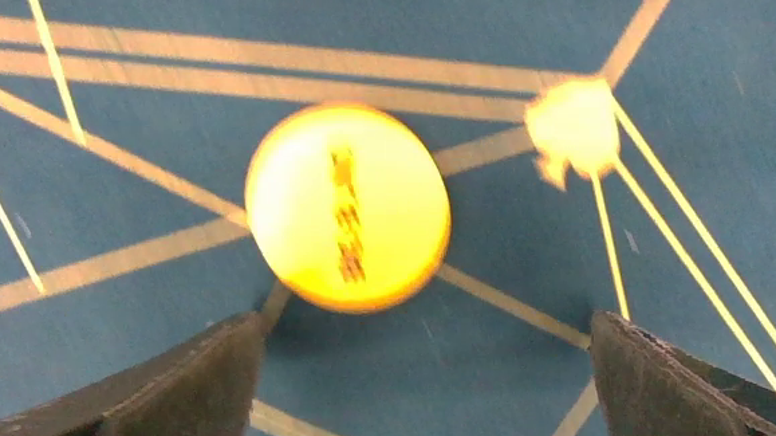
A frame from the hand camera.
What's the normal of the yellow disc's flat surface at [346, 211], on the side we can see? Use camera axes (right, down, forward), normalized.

x=-0.06, y=0.24, z=-0.97

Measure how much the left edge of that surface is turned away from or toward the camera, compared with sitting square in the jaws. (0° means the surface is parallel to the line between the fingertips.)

0°.

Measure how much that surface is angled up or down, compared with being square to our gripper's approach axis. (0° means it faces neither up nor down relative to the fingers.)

29° up.

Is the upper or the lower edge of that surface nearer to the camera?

Upper.

